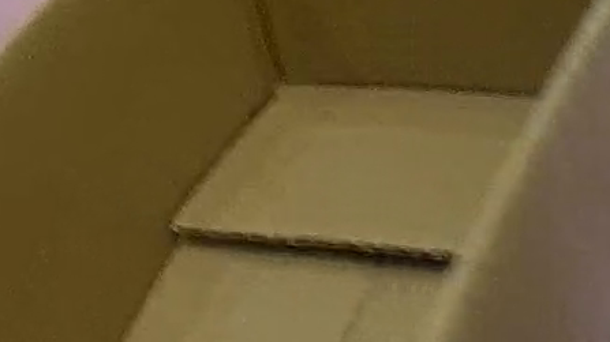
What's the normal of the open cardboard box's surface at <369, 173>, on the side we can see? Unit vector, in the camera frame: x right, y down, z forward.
(-0.28, -0.74, -0.61)
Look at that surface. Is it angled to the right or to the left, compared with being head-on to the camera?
to the left
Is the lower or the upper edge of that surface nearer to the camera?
the lower edge
